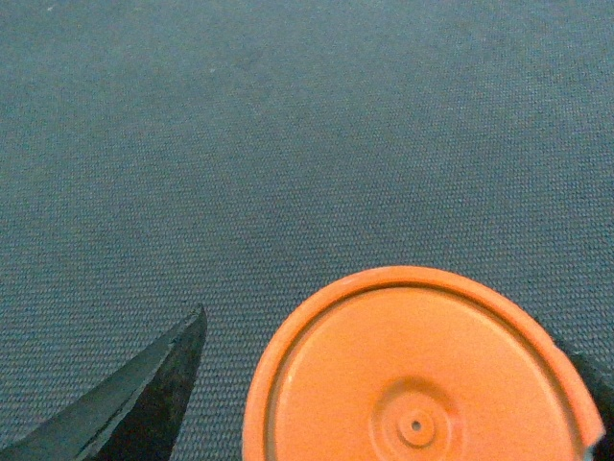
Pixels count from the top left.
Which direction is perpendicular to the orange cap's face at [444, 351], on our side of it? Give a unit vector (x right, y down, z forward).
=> [-0.06, -0.41, -0.91]
